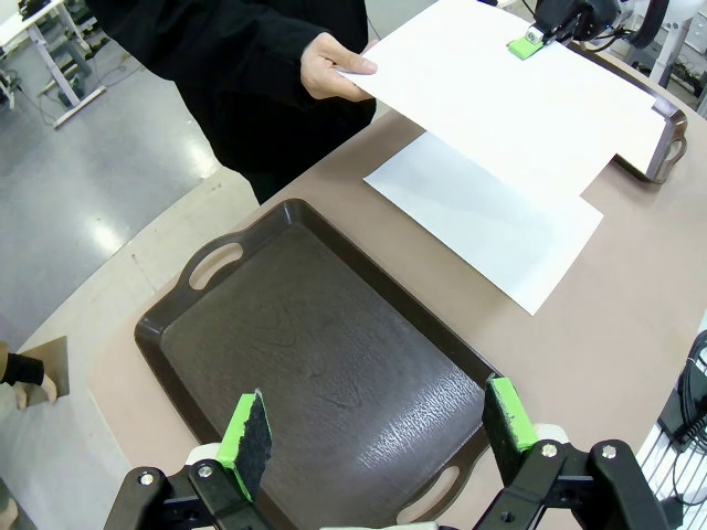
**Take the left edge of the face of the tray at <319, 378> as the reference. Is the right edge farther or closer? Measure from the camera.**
Closer.

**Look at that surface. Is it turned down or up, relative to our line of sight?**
Up.

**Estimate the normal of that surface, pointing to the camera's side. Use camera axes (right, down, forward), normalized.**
(-0.09, -0.46, -0.88)

